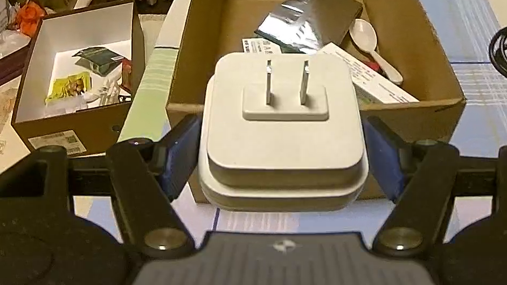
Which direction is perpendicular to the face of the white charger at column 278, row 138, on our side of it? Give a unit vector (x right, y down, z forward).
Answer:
(-0.04, -0.58, -0.81)
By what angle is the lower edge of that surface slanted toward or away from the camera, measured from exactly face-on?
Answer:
36 degrees toward the camera
